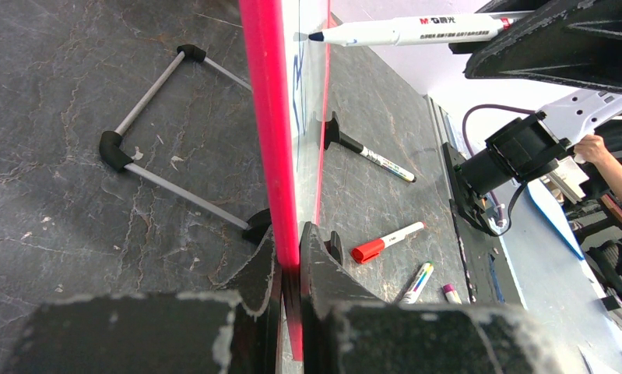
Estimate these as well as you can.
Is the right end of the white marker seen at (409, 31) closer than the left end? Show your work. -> Ends: right (529, 24); left (308, 38)
Axis, left to right (right, down, forward): (0.97, -0.14, 0.20)
Result: no
